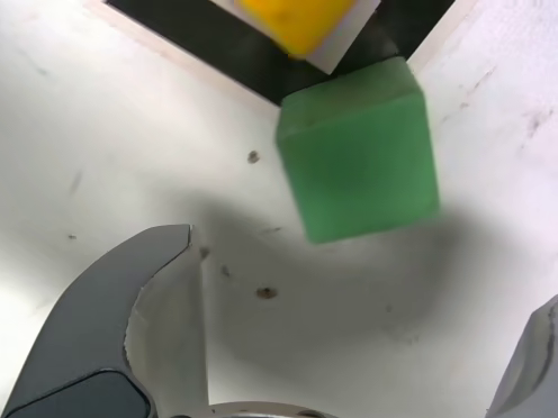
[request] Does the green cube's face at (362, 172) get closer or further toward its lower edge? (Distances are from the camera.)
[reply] Further.
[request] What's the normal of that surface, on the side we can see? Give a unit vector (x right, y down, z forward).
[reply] [-0.08, 0.48, -0.87]
